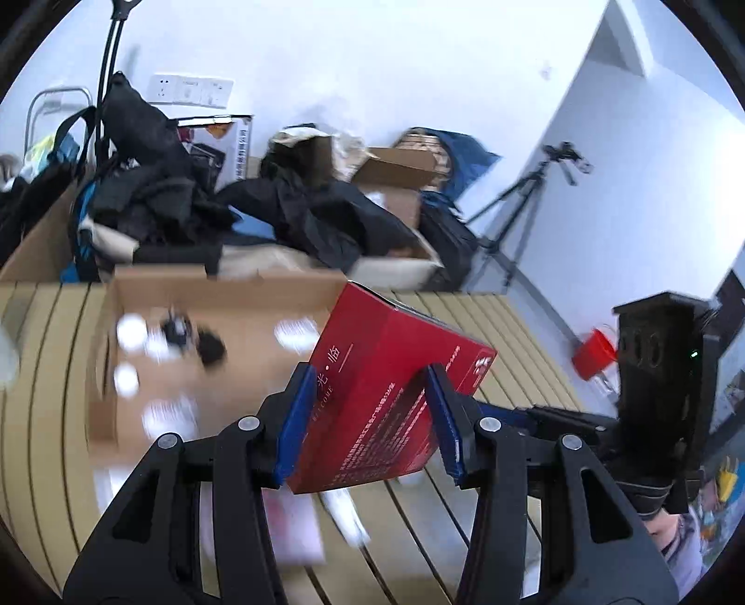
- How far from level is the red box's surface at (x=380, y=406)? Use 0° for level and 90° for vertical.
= 62 degrees
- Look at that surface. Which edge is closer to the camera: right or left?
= the left edge
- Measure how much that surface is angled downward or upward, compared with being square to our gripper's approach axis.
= downward by 5 degrees
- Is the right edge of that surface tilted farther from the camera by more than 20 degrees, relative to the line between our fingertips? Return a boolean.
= true
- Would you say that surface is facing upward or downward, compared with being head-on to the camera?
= downward
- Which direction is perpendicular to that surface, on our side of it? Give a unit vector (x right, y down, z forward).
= x=0.53, y=0.32, z=-0.79
